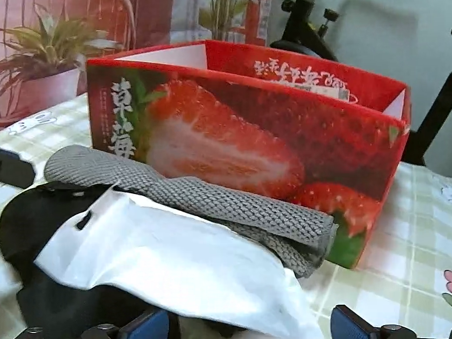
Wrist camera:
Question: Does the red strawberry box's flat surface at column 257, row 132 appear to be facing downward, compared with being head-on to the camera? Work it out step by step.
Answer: Normal (right, down, forward): (-0.51, 0.37, -0.78)
Result: Yes

